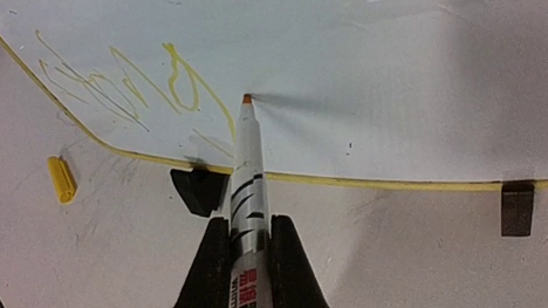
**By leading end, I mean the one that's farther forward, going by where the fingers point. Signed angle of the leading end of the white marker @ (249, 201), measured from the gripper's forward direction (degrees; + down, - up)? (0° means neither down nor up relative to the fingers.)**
0

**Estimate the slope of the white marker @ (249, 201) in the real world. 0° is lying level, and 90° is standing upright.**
26 degrees

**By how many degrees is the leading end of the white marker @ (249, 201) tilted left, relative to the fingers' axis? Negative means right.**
0

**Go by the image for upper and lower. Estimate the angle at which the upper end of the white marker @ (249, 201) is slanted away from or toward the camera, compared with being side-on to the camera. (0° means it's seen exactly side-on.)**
away by 43 degrees

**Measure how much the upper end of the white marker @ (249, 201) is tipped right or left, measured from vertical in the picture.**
0 degrees

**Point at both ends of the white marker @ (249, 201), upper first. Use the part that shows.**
(249, 95) and (249, 307)

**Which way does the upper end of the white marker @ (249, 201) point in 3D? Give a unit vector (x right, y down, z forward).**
[-0.05, -0.69, 0.72]

